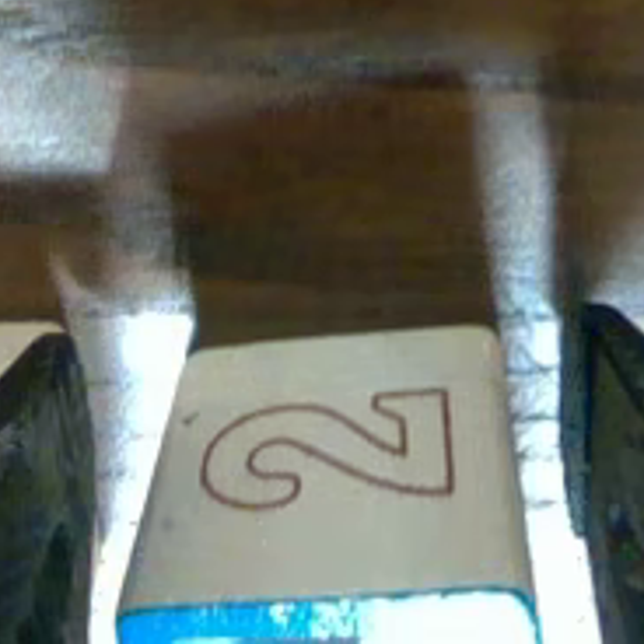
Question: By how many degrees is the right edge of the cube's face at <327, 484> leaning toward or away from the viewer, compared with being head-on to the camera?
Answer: 8° toward

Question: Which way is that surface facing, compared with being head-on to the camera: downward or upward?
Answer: up

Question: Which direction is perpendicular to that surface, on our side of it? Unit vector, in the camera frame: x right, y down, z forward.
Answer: x=-0.10, y=-0.82, z=-0.57

